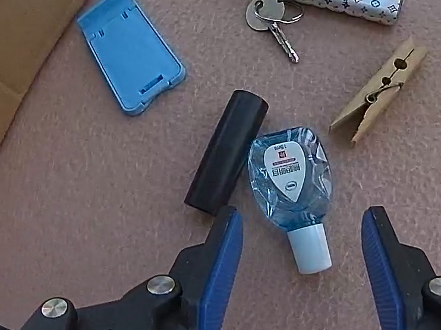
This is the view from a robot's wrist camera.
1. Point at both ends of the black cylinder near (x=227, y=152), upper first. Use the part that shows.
(x=253, y=93) and (x=202, y=212)
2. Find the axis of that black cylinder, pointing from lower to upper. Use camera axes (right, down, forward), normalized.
x=0.40, y=-0.91, z=0.13
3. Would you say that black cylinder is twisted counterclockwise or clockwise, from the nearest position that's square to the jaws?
CW
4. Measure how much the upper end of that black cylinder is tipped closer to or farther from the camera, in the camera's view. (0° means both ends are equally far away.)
farther by 10°
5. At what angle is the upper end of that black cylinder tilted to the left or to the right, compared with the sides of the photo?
right by 23°
